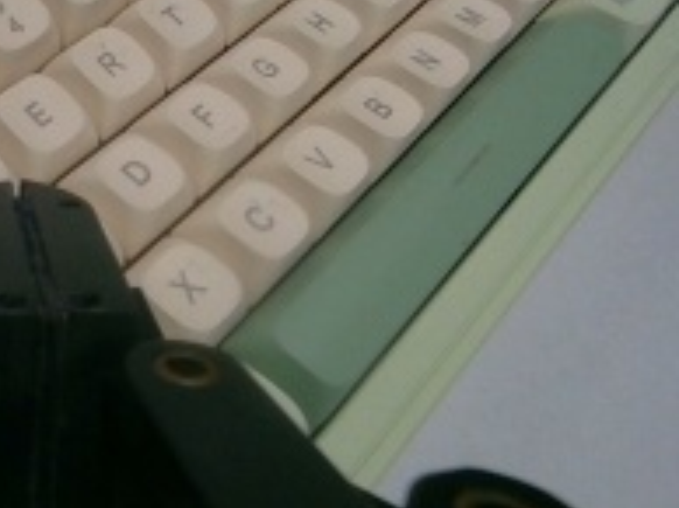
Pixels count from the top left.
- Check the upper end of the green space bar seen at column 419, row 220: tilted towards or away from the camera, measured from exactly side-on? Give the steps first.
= Ends: upper column 600, row 12; lower column 270, row 392
Axis, lower to upper (right, down, forward): x=0.48, y=-0.59, z=0.65
Result: Away from the camera
